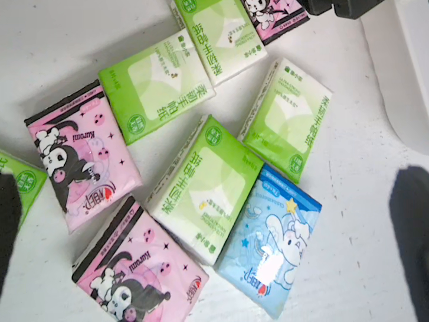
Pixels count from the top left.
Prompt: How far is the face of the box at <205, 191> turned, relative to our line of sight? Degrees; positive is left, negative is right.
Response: -14

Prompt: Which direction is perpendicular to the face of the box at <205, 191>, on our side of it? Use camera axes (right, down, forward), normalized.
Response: [0.26, 0.03, -0.97]

